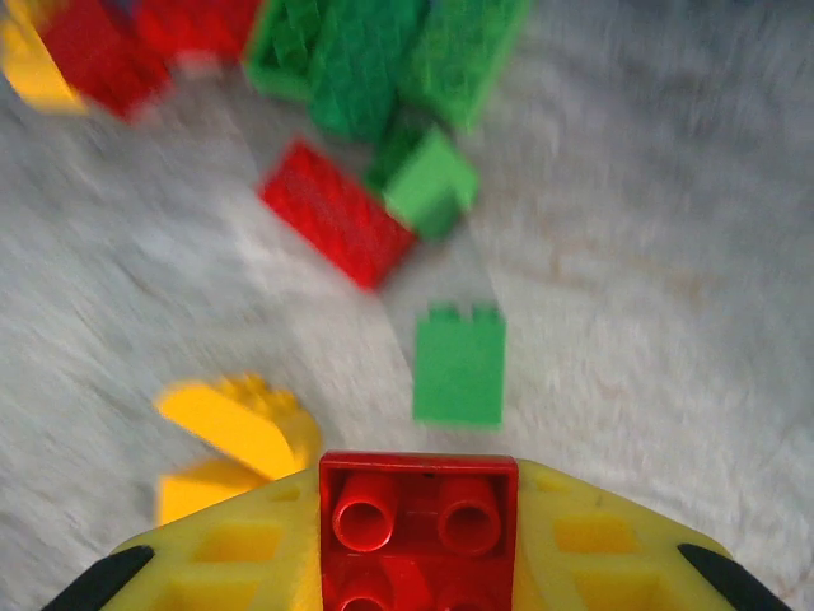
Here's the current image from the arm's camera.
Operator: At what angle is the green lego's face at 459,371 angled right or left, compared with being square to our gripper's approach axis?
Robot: Left by 13°
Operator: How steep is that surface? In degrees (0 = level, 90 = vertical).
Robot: 1°
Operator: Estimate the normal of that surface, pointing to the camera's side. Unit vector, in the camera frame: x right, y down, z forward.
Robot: (-0.20, -0.05, -0.98)
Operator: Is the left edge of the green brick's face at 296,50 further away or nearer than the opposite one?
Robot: Further away
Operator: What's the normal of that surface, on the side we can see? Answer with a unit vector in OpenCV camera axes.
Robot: (-0.22, -0.01, -0.98)
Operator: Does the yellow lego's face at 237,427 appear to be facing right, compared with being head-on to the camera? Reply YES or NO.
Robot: NO
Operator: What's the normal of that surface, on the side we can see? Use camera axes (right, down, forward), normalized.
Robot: (-0.20, -0.04, -0.98)
